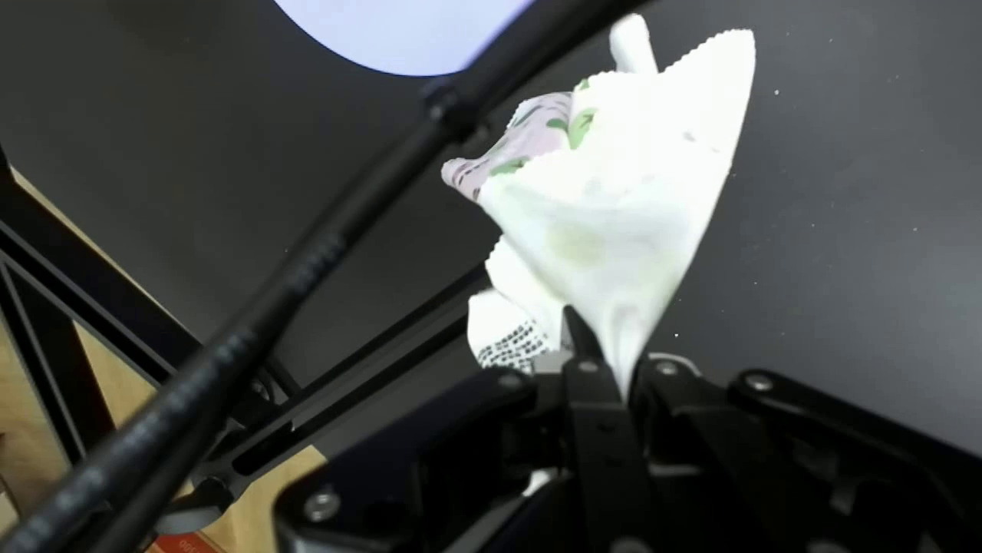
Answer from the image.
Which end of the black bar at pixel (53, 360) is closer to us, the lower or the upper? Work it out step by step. Ends: lower (97, 453); upper (7, 262)
Axis, upper to lower (right, down, forward): [0.05, 0.90, 0.44]
Result: The upper end
